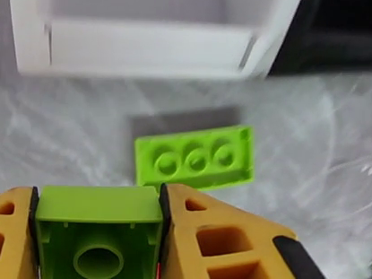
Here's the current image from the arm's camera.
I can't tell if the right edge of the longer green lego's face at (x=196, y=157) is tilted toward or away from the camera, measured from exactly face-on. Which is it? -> Away
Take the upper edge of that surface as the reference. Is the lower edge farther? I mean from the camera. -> Yep
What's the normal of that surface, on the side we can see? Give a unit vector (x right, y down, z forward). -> x=0.32, y=0.13, z=-0.94
